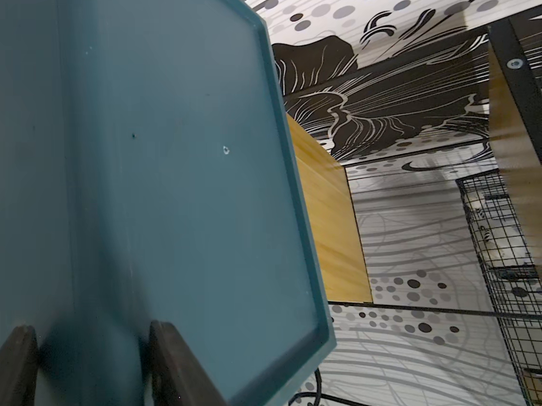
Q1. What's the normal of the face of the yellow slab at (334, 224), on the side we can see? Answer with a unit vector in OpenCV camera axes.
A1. x=0.93, y=-0.16, z=-0.33

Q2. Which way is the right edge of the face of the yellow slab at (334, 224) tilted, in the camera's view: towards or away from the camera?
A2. away

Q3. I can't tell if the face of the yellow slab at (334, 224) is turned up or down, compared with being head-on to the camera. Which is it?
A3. up

